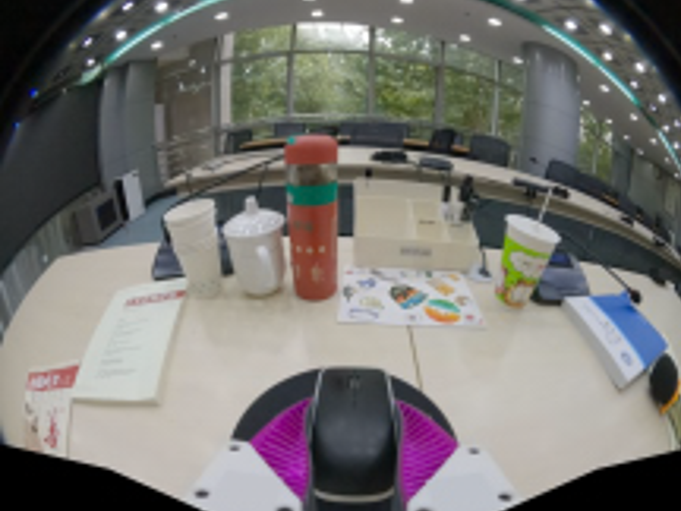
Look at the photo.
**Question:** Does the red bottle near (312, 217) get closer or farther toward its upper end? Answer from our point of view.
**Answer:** Closer

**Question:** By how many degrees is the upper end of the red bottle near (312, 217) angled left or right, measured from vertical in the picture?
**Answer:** Left by 2 degrees

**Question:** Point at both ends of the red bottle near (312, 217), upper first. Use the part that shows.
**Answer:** (311, 136) and (316, 298)

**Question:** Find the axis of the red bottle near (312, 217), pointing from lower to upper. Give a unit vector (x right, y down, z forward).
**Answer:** [0.00, -0.90, -0.43]

